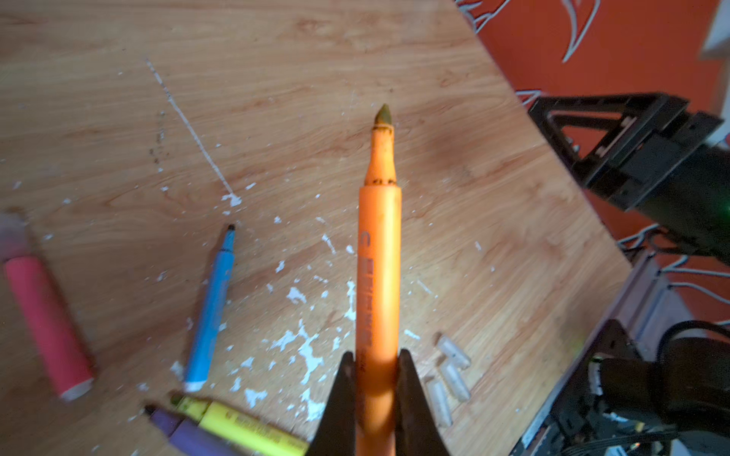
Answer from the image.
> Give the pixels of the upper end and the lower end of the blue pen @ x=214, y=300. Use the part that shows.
x=232, y=224 and x=192, y=391
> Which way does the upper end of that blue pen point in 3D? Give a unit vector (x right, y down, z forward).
(0.04, -0.93, 0.35)
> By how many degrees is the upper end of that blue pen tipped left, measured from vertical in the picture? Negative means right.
-13
